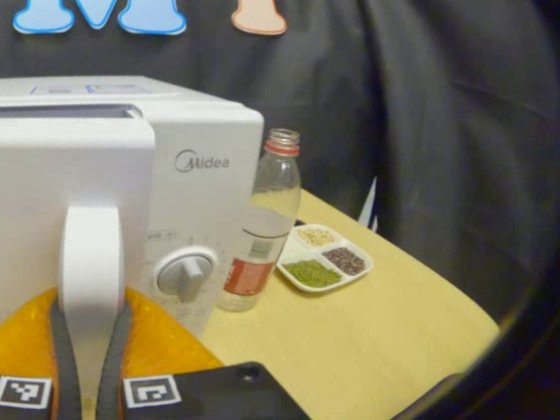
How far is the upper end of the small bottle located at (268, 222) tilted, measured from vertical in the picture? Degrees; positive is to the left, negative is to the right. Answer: -14
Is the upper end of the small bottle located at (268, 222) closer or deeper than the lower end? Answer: Closer
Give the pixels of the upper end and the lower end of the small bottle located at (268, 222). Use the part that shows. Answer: (284, 129) and (238, 313)
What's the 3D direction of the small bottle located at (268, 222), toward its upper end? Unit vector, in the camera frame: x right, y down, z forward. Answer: (0.18, -0.89, -0.43)
